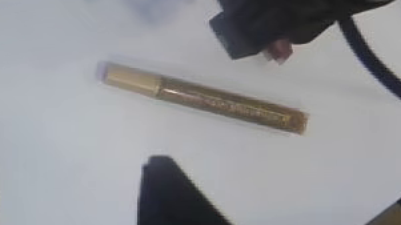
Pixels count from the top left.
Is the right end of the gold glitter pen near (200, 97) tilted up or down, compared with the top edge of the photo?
Down
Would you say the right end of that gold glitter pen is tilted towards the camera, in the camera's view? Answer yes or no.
No
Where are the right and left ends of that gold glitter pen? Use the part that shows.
(306, 125) and (103, 72)
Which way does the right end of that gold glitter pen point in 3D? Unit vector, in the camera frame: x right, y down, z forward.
(0.91, 0.22, 0.36)
